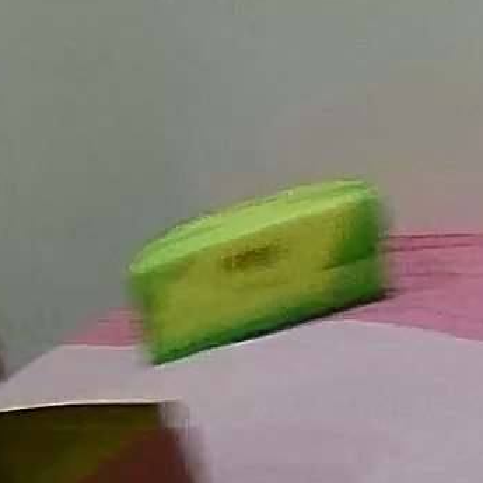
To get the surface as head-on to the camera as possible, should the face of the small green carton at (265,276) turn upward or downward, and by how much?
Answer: turn it 10 deg up
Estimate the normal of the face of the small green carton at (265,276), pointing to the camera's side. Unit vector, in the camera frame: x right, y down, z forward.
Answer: (0.00, 0.14, -0.99)
